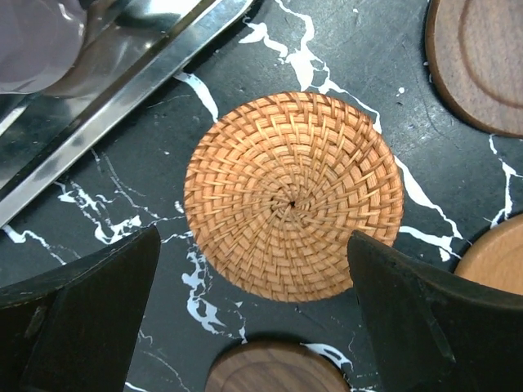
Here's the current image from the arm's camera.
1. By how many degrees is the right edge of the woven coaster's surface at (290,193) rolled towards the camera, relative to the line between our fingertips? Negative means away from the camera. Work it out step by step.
Normal (right, down, forward): x=-0.14, y=0.25, z=-0.96
Line between the fingertips: x=1.00, y=0.00, z=0.01
Result: 8
